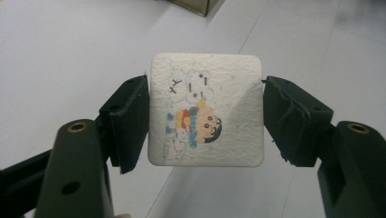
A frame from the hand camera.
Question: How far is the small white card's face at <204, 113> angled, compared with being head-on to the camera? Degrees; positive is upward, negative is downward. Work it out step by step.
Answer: Normal (right, down, forward): x=0.06, y=-0.12, z=-0.99
Result: 6

